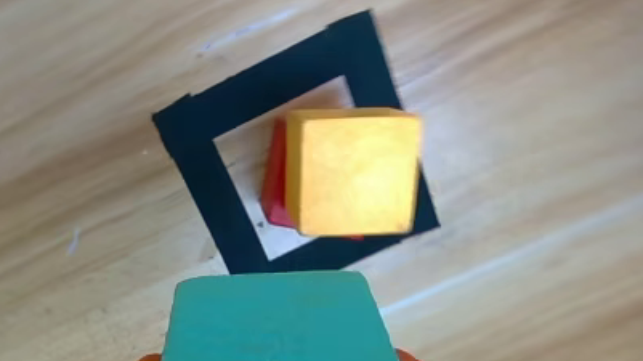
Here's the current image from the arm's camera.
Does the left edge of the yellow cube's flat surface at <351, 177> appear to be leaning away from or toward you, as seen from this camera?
Toward
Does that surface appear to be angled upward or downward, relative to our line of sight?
Down
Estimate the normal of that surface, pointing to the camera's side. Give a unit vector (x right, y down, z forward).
x=0.16, y=0.17, z=-0.97
